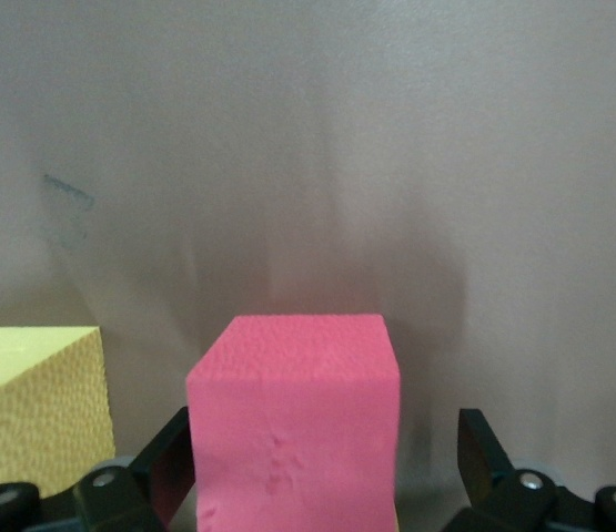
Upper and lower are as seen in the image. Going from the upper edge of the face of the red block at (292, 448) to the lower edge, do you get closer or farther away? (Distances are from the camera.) farther away
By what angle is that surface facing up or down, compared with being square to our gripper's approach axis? 5 deg down
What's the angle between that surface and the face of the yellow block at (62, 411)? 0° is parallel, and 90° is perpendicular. 89 deg
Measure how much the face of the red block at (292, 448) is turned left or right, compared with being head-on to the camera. 6 deg left
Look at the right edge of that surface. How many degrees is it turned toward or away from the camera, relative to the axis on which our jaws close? 3 deg away
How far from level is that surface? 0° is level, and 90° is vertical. 1 deg
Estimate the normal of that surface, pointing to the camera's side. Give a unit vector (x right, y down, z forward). x=-0.07, y=0.16, z=-0.98
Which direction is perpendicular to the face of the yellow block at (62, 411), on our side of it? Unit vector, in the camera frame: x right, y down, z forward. x=1.00, y=-0.01, z=-0.09
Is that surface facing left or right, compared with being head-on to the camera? right
